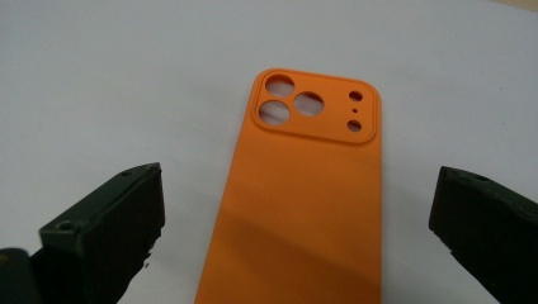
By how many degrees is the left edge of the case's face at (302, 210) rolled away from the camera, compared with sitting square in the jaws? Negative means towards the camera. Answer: 1
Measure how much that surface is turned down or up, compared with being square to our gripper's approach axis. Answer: 44 deg up
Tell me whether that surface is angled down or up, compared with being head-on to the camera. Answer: up
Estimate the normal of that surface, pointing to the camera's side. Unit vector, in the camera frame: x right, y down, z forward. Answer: x=0.00, y=-0.43, z=-0.90
